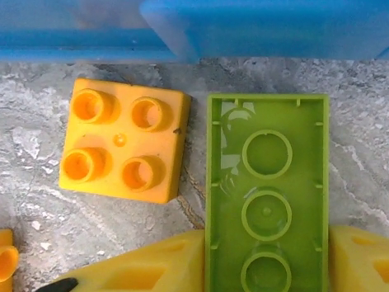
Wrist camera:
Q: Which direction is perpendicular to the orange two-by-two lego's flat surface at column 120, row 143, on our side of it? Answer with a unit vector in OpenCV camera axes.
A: x=-0.23, y=0.02, z=-0.97
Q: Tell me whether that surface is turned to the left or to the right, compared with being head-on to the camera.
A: left
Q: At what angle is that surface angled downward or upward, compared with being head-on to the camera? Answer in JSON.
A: {"direction": "down", "degrees": 1}
